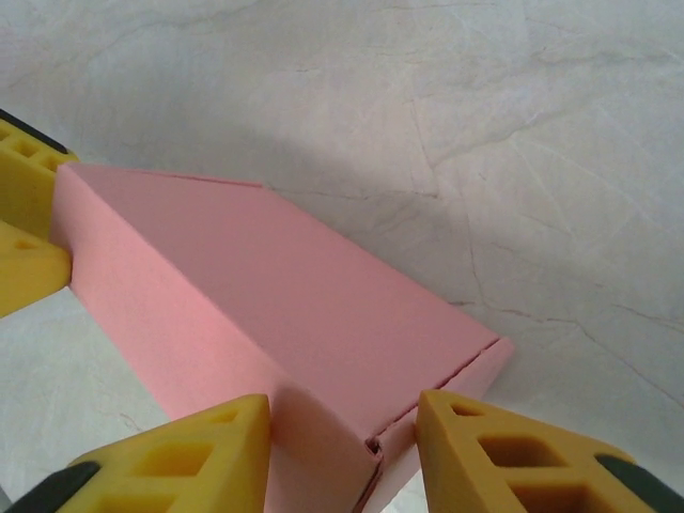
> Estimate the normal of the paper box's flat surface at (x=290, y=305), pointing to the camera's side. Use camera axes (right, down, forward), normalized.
x=0.36, y=-0.87, z=-0.32
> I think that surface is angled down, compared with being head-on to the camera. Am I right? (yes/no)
no
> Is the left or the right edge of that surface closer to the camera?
the left edge
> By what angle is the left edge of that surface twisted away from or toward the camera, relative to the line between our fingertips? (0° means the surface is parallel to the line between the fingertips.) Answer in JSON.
{"direction": "toward", "degrees": 22}
